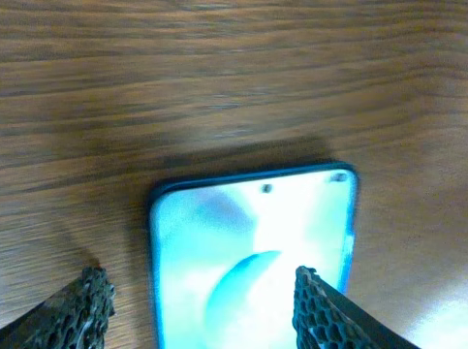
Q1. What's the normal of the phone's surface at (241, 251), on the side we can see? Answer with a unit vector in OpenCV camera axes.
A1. (0.38, 0.26, -0.89)

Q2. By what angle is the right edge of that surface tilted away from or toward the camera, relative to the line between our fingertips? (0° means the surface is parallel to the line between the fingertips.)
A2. 18° away from the camera

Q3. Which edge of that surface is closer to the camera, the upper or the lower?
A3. the upper edge

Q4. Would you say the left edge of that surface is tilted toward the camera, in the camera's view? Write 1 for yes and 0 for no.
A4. 1

